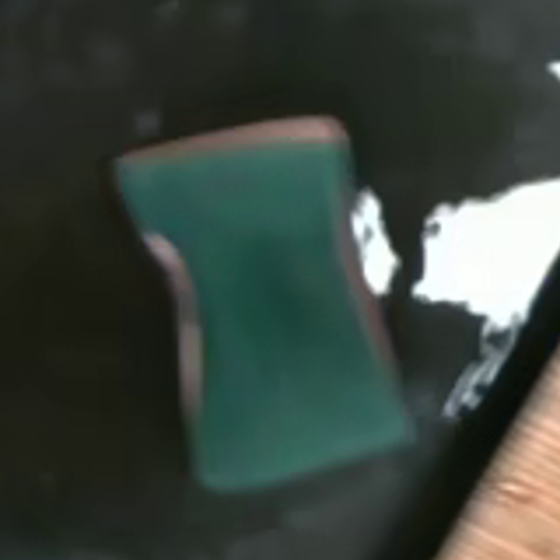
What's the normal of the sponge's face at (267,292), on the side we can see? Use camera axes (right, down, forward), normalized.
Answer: (-0.14, 0.07, -0.99)
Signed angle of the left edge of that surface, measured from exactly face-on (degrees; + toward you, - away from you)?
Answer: -8
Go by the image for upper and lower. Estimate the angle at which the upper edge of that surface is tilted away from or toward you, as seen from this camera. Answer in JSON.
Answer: {"direction": "toward", "degrees": 4}
